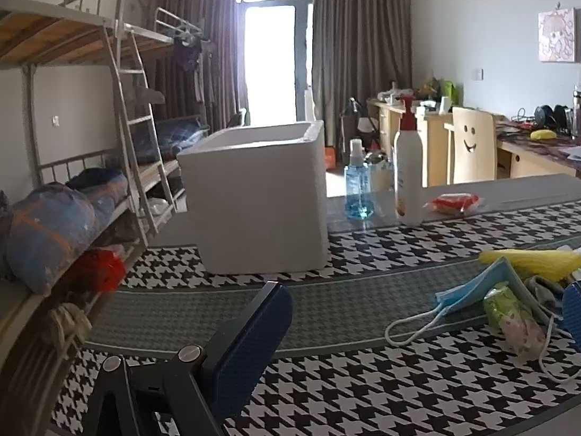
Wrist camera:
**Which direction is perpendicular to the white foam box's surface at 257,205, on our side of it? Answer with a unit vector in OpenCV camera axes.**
(-0.12, 0.42, -0.90)

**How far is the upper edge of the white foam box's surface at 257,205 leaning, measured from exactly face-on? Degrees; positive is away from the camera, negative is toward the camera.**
-23

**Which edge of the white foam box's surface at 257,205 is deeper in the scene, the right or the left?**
The left edge

